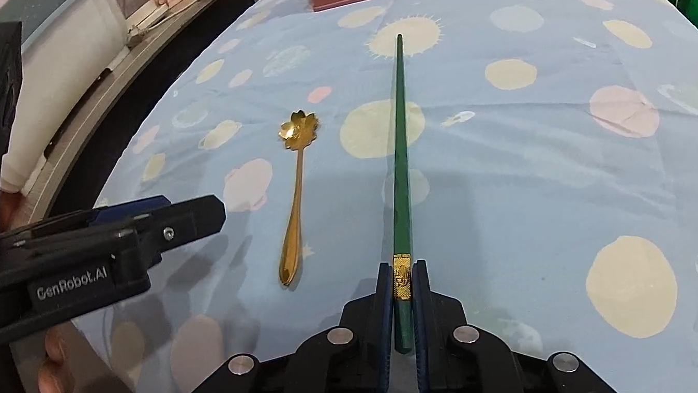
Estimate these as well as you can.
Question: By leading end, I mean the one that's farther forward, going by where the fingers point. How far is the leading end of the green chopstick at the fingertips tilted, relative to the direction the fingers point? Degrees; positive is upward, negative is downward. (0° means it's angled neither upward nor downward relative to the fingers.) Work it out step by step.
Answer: Ends: upper column 399, row 34; lower column 404, row 353
Axis, lower to upper (right, down, forward): [0.09, -0.79, 0.60]
Fingers: [0.16, -0.26, 0.95]
Result: 37

